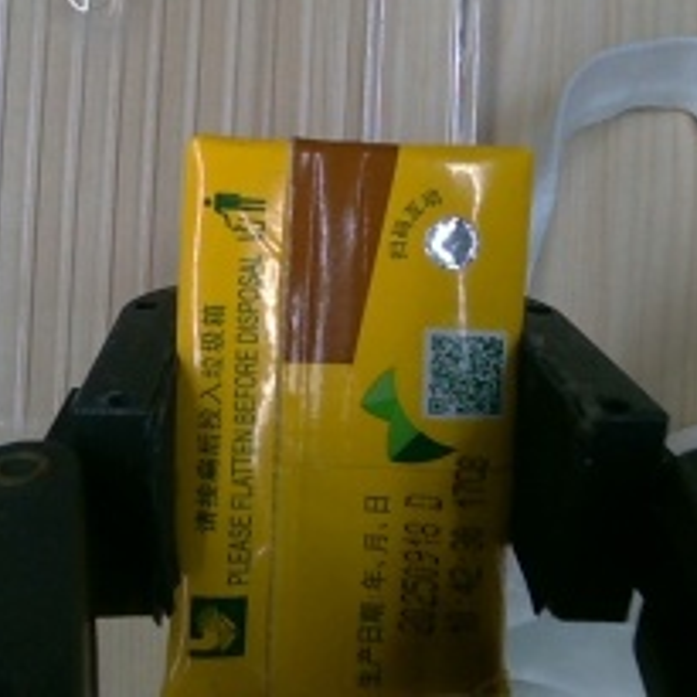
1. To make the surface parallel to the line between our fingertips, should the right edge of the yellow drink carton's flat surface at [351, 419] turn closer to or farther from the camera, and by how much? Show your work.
Normal (right, down, forward): (0.13, 0.03, -0.99)
Line between the fingertips: (0.99, 0.00, 0.12)
Result: Turn it closer to the camera by 1°.
